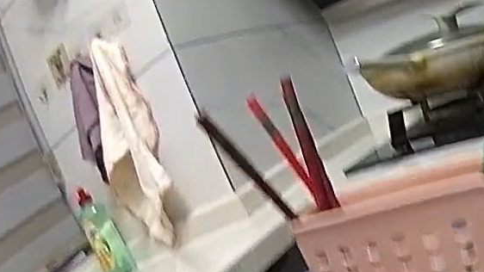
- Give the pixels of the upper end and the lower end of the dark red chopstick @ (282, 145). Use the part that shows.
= (248, 97) and (316, 193)
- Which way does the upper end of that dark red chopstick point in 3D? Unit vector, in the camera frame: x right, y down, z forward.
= [-0.55, -0.78, 0.30]
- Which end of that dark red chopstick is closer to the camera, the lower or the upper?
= lower
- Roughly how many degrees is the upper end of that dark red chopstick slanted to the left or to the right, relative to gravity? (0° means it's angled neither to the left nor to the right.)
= left by 12 deg
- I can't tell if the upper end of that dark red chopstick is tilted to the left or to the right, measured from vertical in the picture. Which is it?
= left
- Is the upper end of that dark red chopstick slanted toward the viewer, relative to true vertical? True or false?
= false
